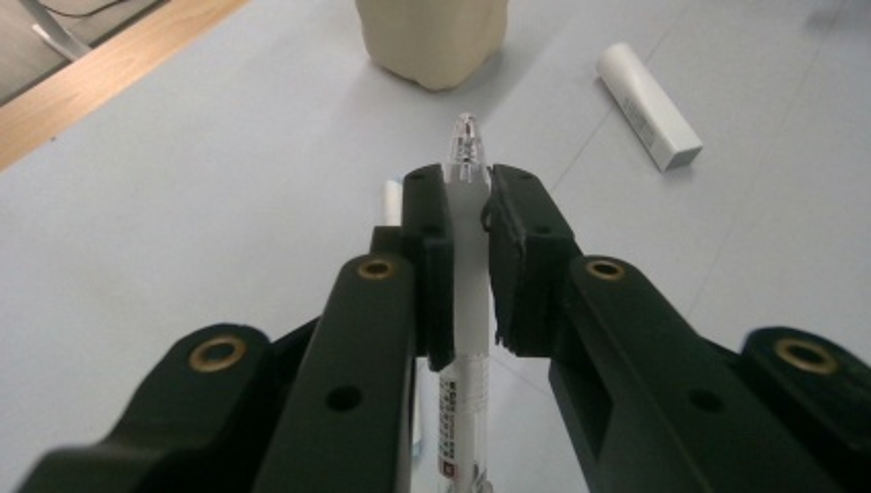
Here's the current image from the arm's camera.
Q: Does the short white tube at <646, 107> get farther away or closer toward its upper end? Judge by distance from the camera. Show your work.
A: Ends: upper <605, 49>; lower <687, 164>
Axis, lower to upper (right, down, forward): (-0.28, -0.84, 0.46)
Result: Farther away
